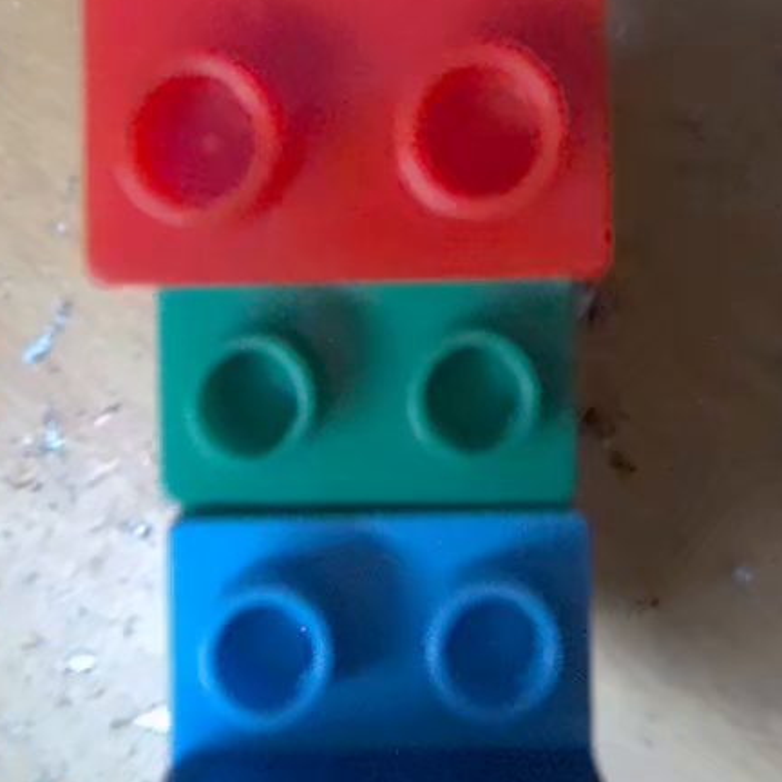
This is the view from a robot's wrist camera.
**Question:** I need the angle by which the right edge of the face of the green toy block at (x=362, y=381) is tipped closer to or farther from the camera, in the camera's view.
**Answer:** Closer to the camera by 2 degrees

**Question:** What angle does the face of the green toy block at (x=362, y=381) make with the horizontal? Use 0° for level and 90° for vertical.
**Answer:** 17 degrees

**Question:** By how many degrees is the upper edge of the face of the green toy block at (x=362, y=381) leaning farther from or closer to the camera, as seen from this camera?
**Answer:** Closer to the camera by 7 degrees

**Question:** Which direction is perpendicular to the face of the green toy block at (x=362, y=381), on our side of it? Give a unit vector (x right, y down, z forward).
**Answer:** x=-0.01, y=0.13, z=-0.99

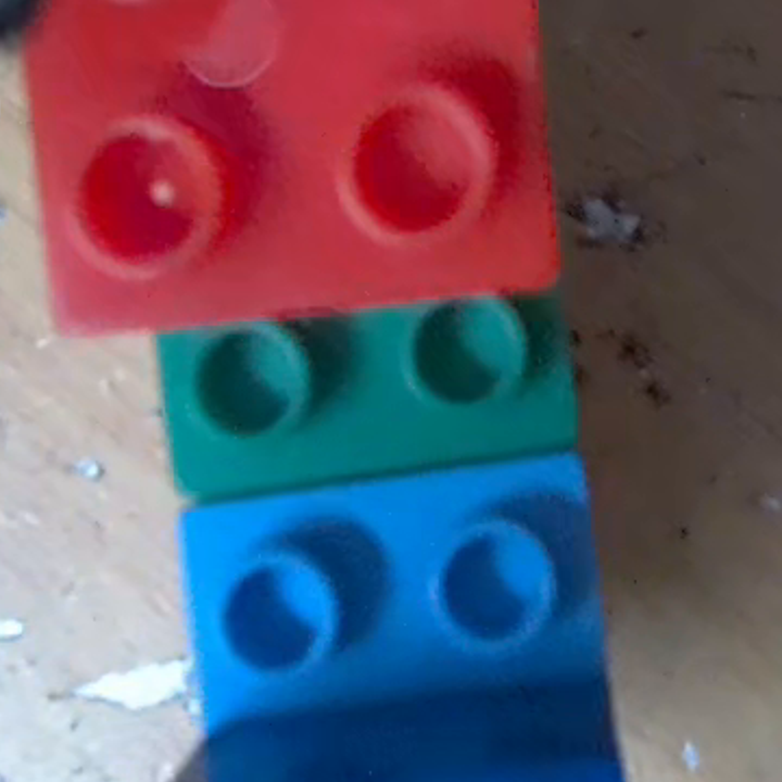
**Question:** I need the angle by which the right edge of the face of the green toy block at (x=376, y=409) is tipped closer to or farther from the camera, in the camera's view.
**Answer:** Closer to the camera by 5 degrees

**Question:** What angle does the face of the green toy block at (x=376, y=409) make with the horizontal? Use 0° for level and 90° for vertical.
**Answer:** 6 degrees

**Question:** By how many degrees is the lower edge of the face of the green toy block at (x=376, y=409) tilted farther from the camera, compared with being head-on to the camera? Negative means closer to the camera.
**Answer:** 10

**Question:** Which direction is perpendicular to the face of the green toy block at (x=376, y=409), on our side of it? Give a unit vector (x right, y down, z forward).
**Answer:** x=-0.08, y=0.17, z=-0.98

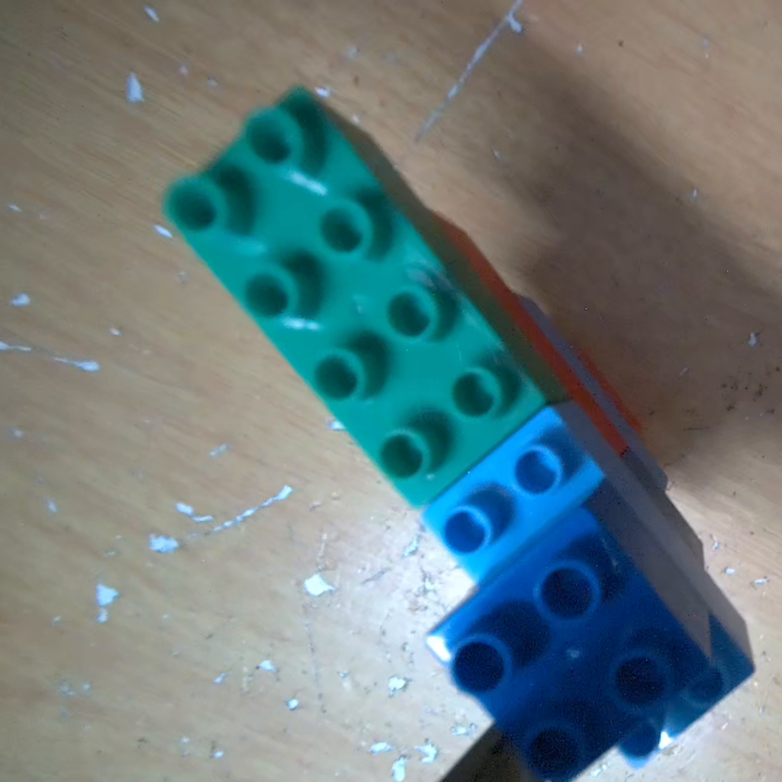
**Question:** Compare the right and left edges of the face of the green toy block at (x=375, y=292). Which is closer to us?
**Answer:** The right edge

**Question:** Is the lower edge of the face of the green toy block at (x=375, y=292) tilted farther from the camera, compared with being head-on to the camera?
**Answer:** No

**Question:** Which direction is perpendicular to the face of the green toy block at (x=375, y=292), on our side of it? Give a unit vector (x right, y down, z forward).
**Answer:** x=-0.48, y=-0.10, z=-0.87

